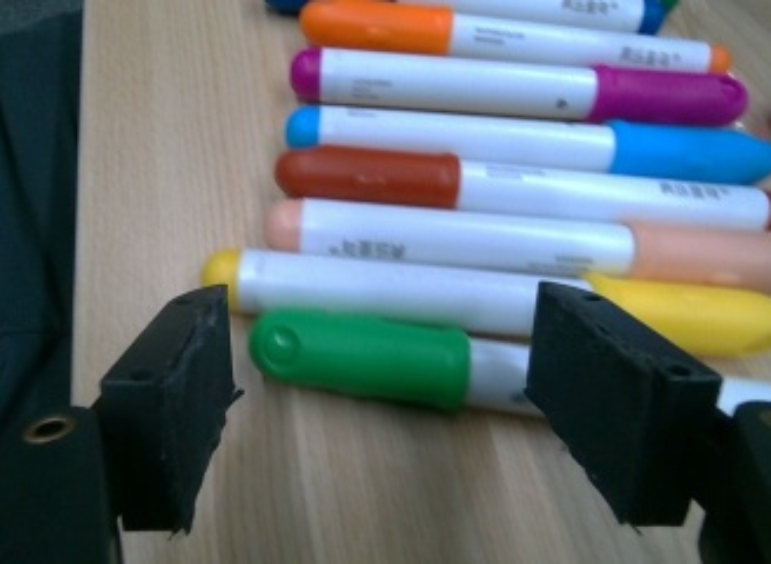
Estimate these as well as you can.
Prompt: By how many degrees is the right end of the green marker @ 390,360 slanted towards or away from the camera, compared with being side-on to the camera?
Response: away by 6°

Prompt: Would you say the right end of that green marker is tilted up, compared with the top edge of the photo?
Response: no

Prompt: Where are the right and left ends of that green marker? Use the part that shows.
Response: 540,385 and 249,337

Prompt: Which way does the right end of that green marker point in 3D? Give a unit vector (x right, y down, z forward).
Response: (0.98, 0.16, 0.07)

